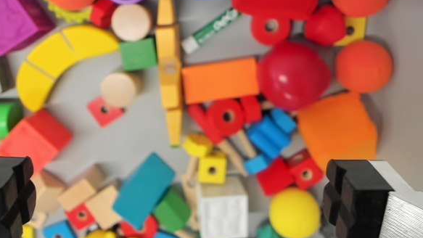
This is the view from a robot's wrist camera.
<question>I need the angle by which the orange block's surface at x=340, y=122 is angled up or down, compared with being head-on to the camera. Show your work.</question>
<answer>Normal (right, down, forward): x=-0.11, y=-0.23, z=-0.97
Result: Up by 14 deg.</answer>
